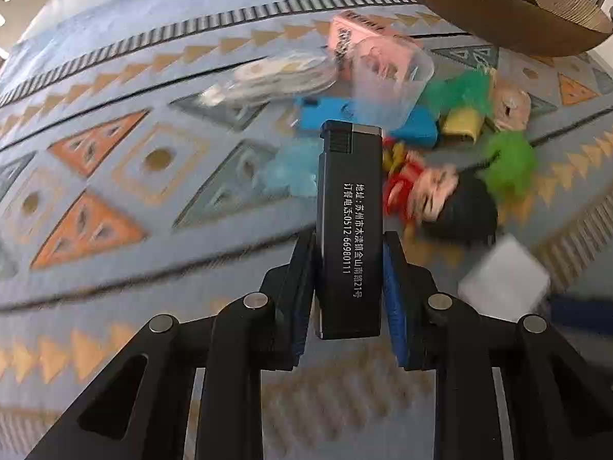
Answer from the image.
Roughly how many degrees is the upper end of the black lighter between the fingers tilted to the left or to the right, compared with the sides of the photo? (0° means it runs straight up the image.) 0°
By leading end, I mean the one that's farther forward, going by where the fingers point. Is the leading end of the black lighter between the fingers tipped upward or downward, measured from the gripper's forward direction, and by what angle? 63° upward
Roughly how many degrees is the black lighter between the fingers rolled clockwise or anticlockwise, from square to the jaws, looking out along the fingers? 0°
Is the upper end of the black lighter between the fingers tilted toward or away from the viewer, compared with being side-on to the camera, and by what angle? 1° toward the viewer
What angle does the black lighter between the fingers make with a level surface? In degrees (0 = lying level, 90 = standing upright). 24°
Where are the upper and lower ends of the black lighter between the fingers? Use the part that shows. <348, 120> and <349, 340>
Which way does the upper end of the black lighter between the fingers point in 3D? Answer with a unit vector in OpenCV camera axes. [0.01, -1.00, -0.01]
